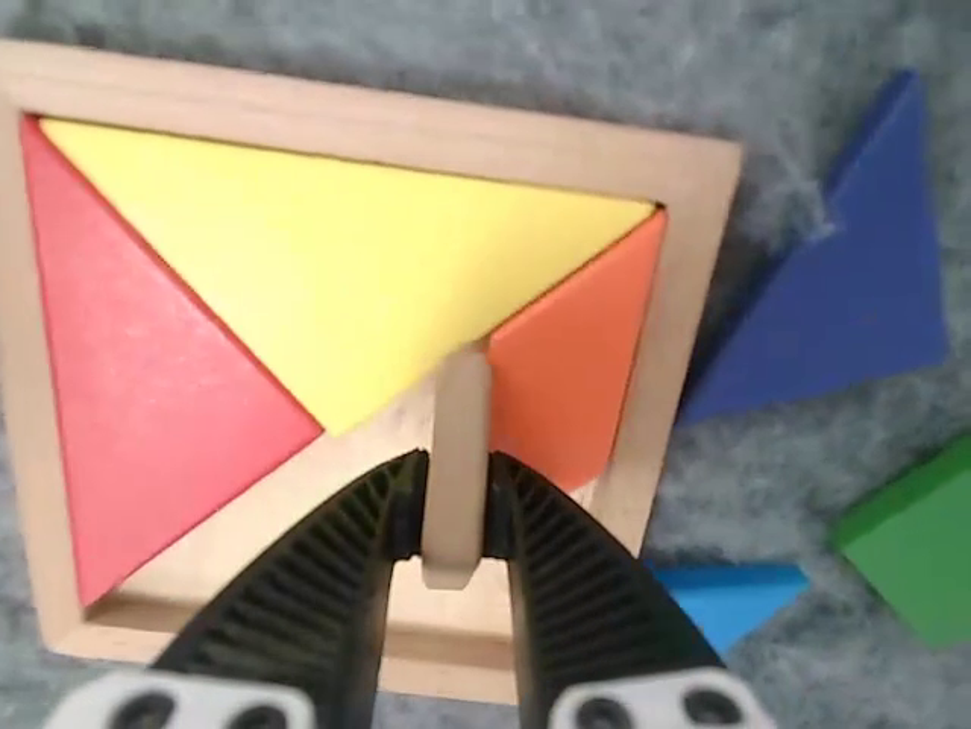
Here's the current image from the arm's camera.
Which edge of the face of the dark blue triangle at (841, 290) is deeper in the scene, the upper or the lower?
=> lower
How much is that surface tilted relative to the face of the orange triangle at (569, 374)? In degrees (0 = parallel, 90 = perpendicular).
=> 2 degrees
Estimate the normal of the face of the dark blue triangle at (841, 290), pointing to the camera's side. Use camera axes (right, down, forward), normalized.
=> x=-0.05, y=0.38, z=-0.92
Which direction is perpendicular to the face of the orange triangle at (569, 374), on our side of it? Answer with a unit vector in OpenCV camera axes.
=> x=-0.03, y=0.40, z=-0.92
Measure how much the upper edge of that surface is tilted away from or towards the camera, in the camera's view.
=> 24 degrees towards
